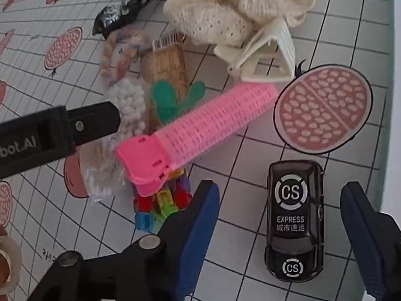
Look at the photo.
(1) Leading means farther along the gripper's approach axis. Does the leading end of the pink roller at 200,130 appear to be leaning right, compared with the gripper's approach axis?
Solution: Yep
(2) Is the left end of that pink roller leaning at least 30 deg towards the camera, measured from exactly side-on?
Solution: Nope
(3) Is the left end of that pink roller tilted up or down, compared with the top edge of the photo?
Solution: Down
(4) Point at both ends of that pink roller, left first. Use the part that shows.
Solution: 128,177 and 273,83
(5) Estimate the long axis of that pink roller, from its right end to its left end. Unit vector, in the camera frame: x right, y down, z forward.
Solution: [-0.80, 0.54, -0.25]
